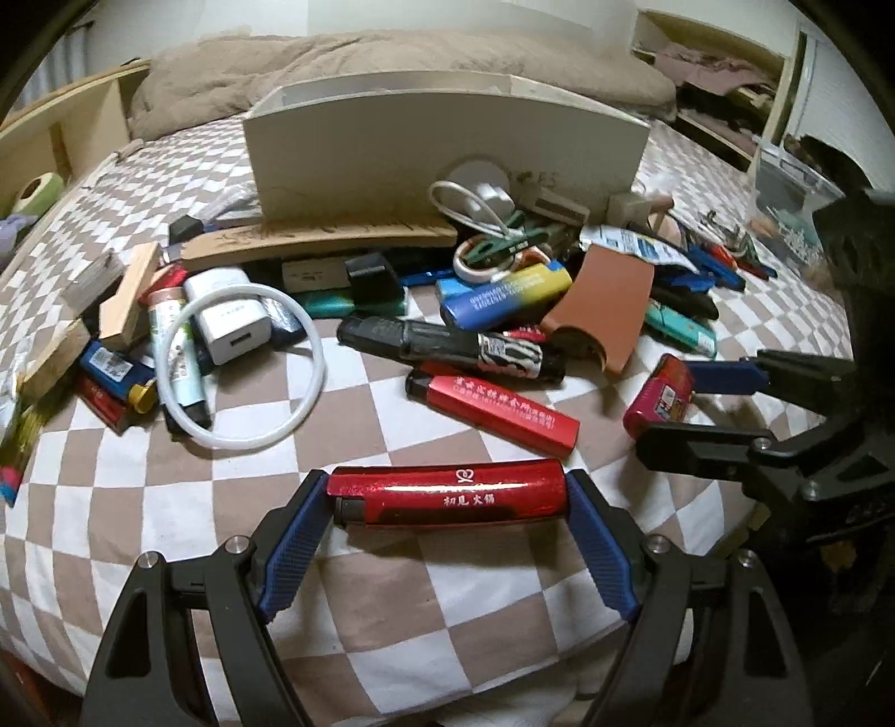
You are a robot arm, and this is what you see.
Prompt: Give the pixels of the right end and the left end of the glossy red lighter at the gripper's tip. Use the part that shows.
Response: (566, 484) and (327, 498)

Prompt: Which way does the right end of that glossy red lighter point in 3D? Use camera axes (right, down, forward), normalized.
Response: (1.00, -0.06, 0.03)

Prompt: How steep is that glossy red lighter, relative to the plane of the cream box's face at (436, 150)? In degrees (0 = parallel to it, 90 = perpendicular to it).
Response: 16°.

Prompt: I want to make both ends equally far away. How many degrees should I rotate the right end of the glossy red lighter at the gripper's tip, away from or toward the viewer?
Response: 0°.

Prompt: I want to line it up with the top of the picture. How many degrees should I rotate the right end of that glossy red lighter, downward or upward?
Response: Turn it downward by 3°.

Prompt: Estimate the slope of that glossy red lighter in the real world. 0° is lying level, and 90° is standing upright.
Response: 7°.

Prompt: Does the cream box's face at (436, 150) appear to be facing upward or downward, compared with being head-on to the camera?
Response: Downward.

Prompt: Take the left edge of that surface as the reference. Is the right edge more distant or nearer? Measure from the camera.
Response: More distant.

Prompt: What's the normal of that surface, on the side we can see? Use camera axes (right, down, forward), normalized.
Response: (0.33, 0.76, -0.57)

